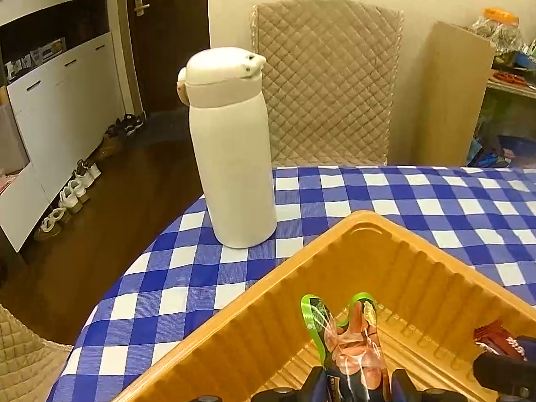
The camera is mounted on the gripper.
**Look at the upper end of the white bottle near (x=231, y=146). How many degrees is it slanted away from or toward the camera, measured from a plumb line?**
0 deg.

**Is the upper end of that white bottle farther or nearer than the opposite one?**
Nearer.

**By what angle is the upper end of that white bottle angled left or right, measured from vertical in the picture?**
Left by 7 deg.

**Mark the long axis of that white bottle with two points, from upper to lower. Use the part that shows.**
(x=223, y=46) and (x=247, y=247)

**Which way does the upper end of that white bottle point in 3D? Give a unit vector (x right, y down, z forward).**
(-0.09, -0.80, -0.59)

